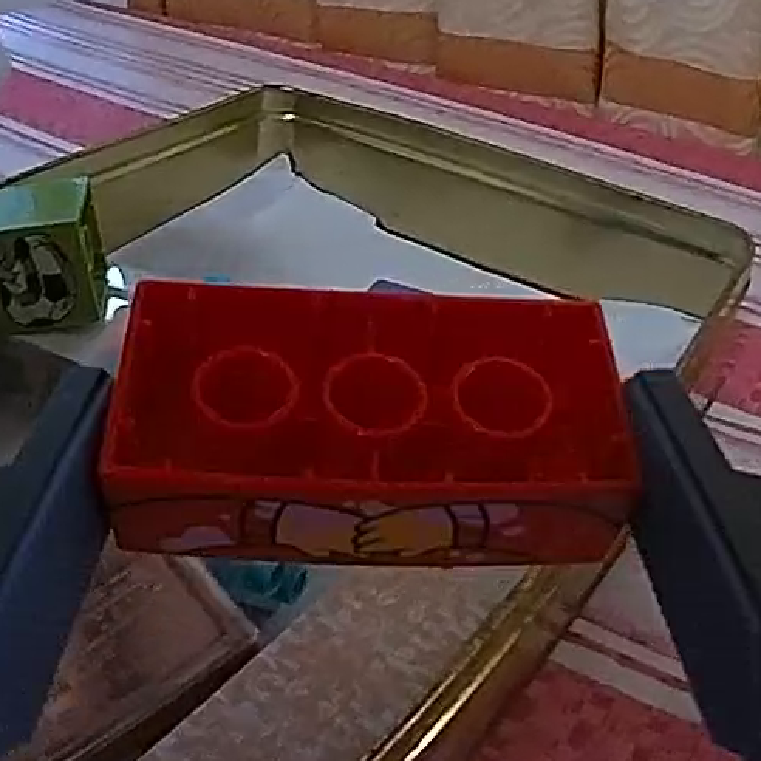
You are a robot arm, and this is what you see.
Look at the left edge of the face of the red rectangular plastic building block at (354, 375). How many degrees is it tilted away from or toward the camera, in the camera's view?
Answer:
toward the camera by 5°
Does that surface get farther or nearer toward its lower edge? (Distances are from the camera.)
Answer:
nearer
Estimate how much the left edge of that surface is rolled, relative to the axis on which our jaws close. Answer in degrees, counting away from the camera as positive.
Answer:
-4
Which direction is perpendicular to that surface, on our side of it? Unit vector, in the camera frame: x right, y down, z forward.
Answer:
(0.09, -0.51, -0.85)
